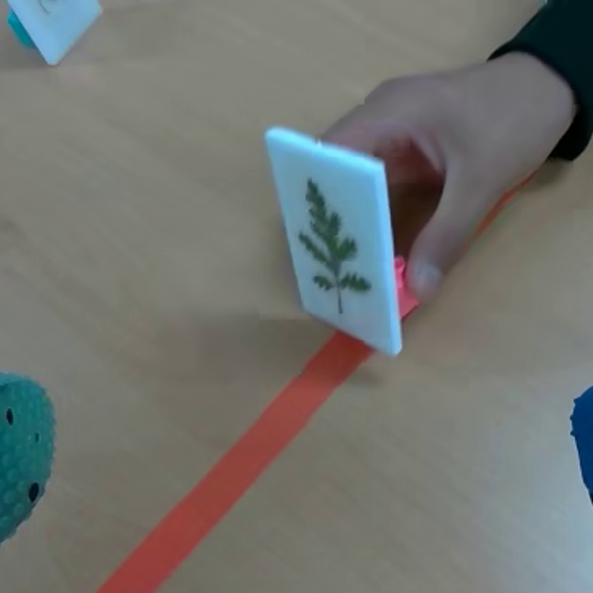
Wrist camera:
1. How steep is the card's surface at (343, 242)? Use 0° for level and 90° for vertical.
76 degrees
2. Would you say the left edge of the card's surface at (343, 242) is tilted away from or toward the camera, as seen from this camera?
away
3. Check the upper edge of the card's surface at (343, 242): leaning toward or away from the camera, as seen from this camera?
toward
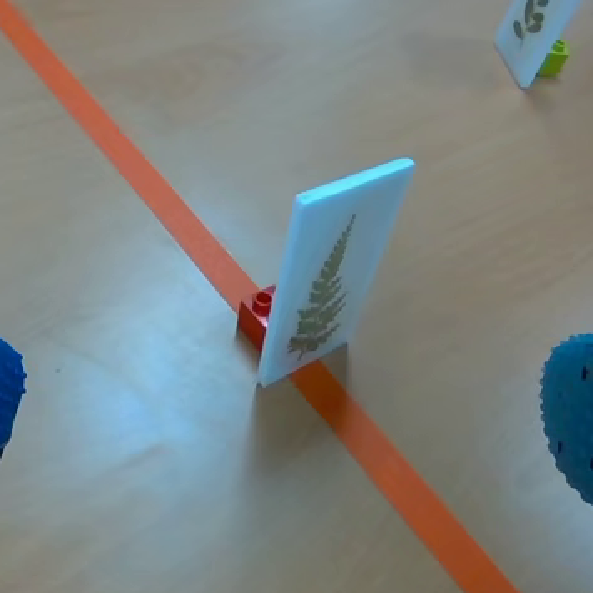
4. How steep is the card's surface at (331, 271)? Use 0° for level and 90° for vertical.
84 degrees
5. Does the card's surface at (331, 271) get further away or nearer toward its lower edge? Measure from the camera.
further away
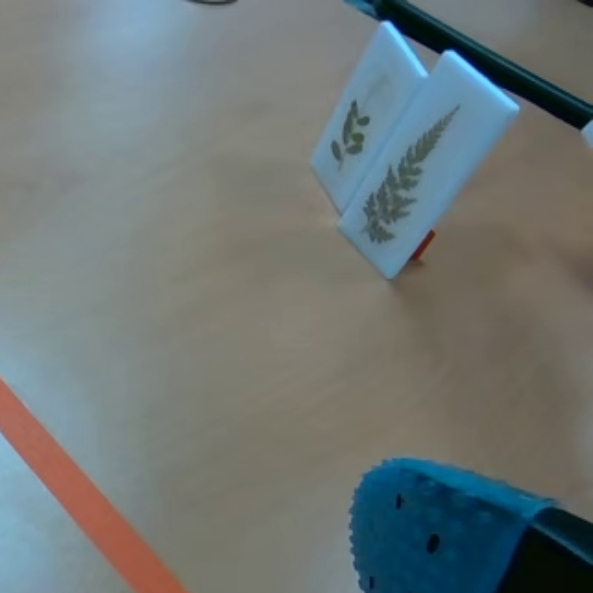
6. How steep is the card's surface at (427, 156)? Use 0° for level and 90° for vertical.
86 degrees
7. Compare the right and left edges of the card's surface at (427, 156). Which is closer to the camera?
right
